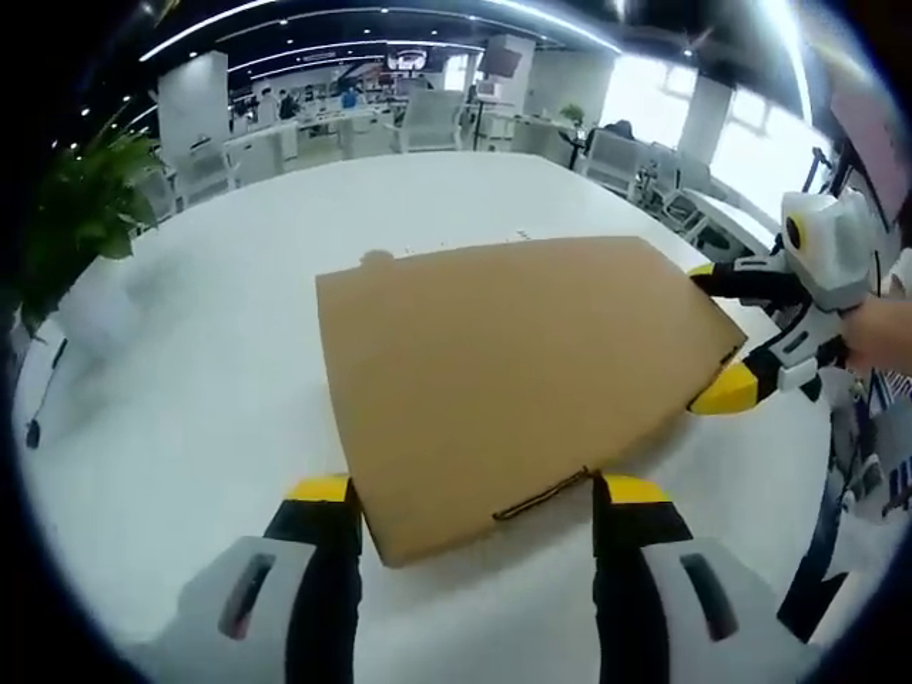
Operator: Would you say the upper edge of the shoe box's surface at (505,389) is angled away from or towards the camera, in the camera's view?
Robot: Away
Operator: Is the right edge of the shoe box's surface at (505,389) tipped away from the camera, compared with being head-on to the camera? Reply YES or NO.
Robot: YES
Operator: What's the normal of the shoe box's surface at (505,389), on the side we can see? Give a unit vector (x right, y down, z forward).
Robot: (0.09, -0.64, -0.77)
